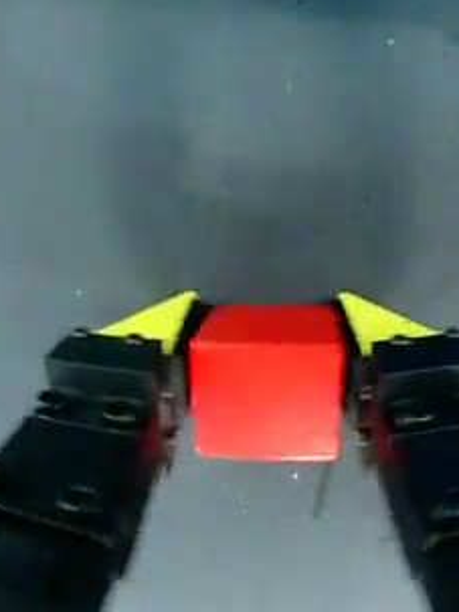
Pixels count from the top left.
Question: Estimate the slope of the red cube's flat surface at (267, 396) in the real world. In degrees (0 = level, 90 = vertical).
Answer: 3 deg

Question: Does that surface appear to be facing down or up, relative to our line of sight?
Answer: down

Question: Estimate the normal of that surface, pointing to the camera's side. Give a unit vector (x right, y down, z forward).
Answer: [-0.18, 0.23, -0.96]

